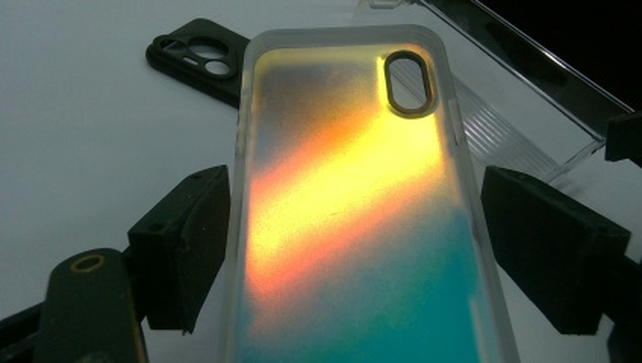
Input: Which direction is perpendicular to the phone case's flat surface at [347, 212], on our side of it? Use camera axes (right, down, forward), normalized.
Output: (-0.05, -0.36, -0.93)
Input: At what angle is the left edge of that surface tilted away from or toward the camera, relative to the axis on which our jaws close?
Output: away by 3°
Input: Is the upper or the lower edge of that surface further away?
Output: upper
